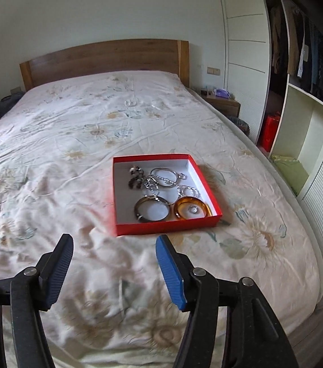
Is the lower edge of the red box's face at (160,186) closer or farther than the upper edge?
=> closer
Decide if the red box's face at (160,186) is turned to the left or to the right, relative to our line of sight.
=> to the right
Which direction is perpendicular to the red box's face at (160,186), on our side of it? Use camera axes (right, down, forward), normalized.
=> (0.11, -0.73, -0.67)
